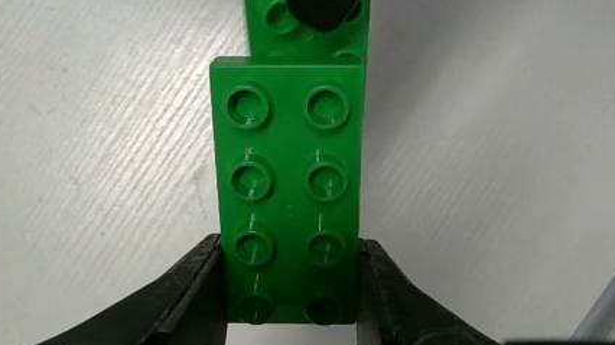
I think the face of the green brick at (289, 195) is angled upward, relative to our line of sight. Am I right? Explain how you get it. Normal (right, down, forward): [0.00, 0.28, -0.96]
Result: no
